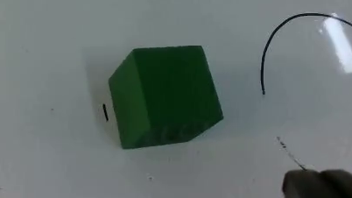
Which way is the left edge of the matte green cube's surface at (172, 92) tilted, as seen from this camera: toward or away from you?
toward
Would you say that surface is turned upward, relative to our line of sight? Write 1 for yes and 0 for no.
1
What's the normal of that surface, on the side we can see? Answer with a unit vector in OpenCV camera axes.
(0.38, -0.39, -0.84)
